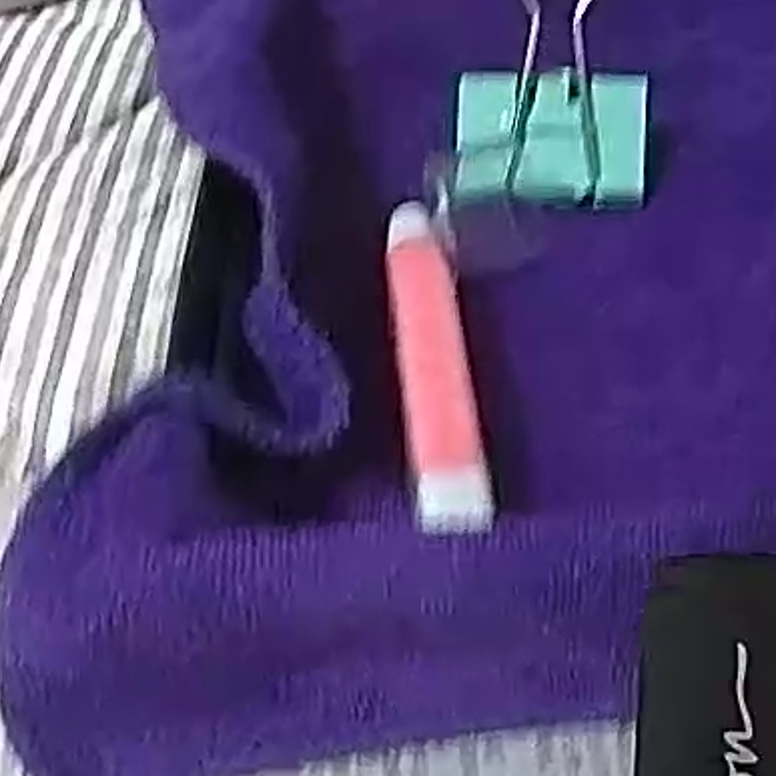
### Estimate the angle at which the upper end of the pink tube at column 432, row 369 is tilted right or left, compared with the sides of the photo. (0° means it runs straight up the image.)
left by 9°

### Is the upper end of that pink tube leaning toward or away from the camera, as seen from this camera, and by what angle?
away from the camera by 47°

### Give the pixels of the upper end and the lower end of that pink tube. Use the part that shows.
column 409, row 202 and column 460, row 536

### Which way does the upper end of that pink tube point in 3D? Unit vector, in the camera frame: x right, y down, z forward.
[-0.09, -0.70, 0.71]

